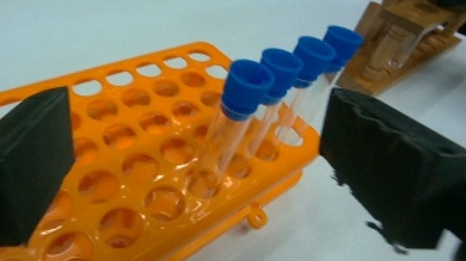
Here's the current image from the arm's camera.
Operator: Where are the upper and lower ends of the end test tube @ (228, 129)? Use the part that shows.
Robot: (257, 63) and (198, 197)
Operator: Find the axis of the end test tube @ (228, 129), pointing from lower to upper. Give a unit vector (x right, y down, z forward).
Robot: (0.29, -0.63, -0.72)
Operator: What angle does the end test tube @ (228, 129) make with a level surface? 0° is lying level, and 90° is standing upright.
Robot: 88 degrees.
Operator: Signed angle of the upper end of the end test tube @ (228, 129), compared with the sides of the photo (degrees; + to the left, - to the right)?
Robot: -24
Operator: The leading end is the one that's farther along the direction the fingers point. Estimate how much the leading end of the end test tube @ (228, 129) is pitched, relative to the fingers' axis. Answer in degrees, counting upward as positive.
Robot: -64
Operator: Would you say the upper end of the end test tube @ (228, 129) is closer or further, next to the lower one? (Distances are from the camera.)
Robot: Closer.
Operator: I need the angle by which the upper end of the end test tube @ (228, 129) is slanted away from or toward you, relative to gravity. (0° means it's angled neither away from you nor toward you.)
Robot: 1 degree toward.
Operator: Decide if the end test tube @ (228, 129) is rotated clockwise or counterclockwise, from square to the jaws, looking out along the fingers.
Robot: CW.
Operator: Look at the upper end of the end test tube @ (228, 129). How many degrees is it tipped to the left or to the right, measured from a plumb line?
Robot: 1 degree right.
